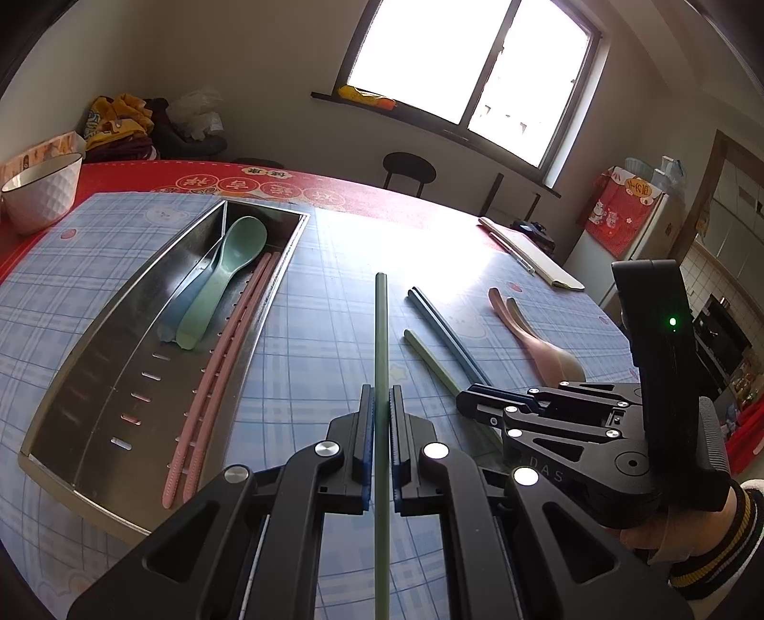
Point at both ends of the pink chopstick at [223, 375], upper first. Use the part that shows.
[278, 252] and [187, 503]

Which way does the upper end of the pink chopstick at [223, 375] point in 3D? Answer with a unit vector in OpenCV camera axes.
(-0.04, -0.63, 0.78)

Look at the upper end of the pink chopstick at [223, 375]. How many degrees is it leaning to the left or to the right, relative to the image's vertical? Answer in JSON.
{"direction": "right", "degrees": 20}

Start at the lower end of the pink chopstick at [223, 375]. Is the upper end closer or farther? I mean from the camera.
Farther.

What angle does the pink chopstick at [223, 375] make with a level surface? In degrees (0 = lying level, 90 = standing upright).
1 deg.

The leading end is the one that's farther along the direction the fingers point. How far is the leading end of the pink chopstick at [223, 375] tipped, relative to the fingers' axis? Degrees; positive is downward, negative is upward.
-25

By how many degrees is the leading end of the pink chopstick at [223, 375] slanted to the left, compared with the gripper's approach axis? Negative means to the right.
2

